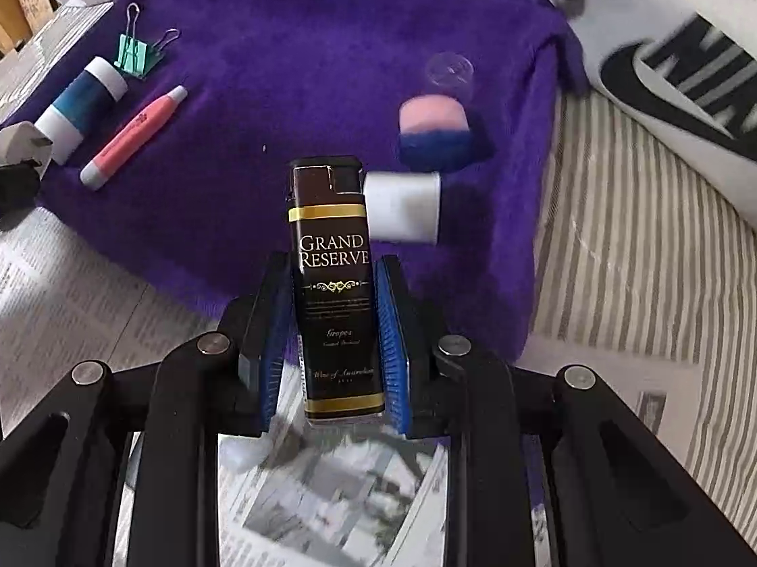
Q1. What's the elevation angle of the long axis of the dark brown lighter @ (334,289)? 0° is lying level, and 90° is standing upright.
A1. 14 deg.

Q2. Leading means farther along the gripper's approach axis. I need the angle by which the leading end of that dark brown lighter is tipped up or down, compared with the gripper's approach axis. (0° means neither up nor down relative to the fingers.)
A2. 54 deg up.

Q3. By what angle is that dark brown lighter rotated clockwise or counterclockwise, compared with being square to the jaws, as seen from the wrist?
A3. 6 deg counterclockwise.

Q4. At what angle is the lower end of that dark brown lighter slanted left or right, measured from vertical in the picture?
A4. 5 deg right.

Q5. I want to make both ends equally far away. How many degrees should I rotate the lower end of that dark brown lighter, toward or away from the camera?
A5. Turn it 3 deg away from the camera.

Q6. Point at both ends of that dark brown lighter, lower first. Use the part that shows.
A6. (346,420) and (323,157)

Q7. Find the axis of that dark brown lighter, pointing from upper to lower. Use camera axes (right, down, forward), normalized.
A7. (0.11, 0.99, -0.05)

